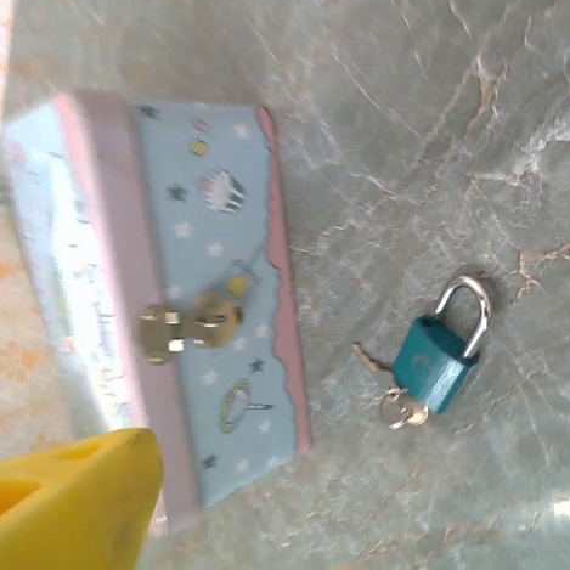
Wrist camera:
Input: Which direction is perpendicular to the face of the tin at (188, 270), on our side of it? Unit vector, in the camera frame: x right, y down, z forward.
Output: x=0.59, y=0.09, z=-0.80
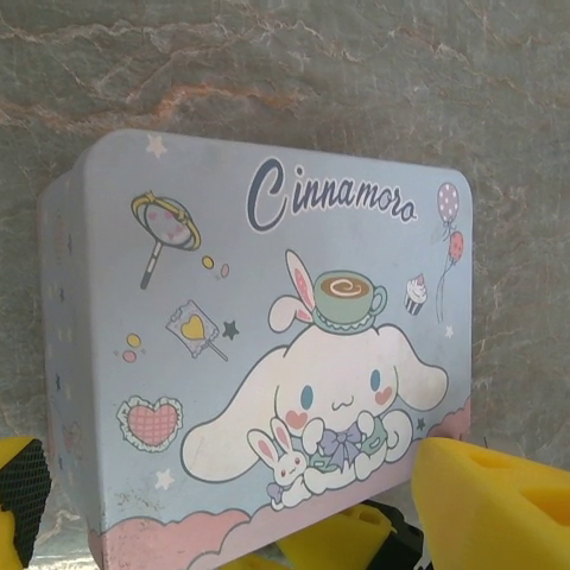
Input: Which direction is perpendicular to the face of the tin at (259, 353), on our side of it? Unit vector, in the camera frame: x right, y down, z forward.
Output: x=0.64, y=0.04, z=-0.77
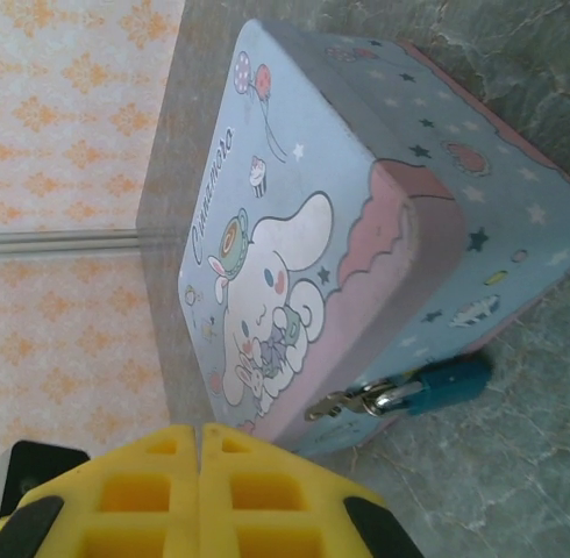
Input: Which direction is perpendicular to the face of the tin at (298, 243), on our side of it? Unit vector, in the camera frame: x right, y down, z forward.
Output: x=-0.87, y=0.09, z=-0.49
